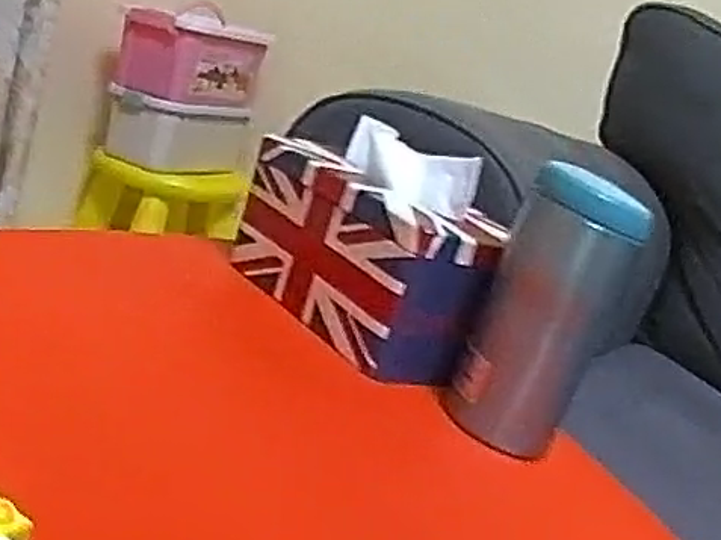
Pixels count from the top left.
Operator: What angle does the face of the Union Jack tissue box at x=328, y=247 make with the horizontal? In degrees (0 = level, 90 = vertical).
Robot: 89 deg
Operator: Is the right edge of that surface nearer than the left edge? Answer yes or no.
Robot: Yes
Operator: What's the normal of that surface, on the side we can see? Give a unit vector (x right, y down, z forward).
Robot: [-0.75, -0.07, -0.66]
